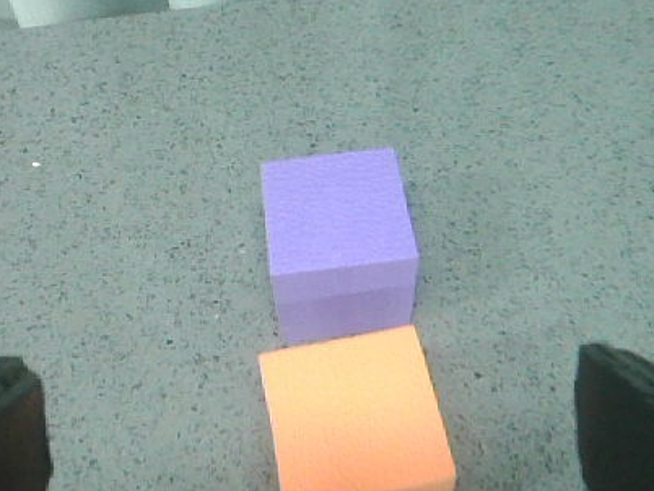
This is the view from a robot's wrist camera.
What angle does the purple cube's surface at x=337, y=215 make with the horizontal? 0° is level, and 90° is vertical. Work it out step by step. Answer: Normal (right, down, forward): (-0.03, -0.56, -0.83)
Up: (-0.02, -0.56, -0.83)
Result: 0°
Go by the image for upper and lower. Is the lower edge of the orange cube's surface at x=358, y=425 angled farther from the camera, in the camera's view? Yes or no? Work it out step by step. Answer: Normal (right, down, forward): (-0.04, -0.57, -0.82)
Result: no
